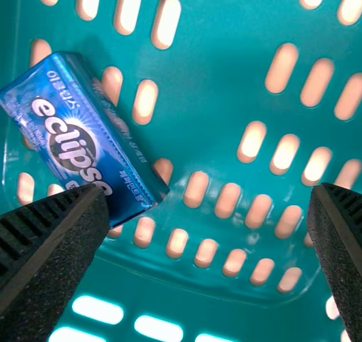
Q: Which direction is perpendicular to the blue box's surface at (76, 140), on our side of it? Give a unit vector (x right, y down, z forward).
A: [-0.20, 0.33, -0.92]
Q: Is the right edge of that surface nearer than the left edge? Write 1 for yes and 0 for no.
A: 1
